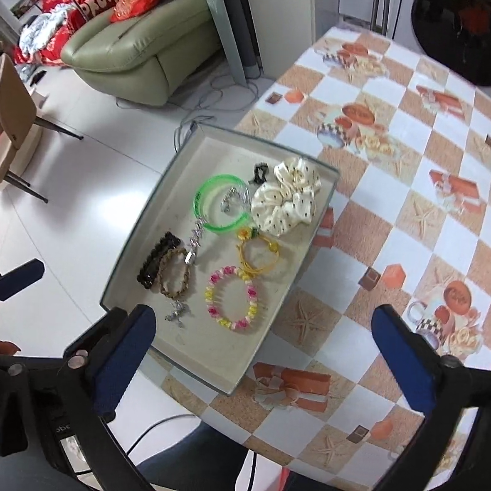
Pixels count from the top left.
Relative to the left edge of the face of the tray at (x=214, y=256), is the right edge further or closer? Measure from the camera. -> closer
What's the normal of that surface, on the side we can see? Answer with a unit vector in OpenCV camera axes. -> [-0.19, -0.21, -0.96]
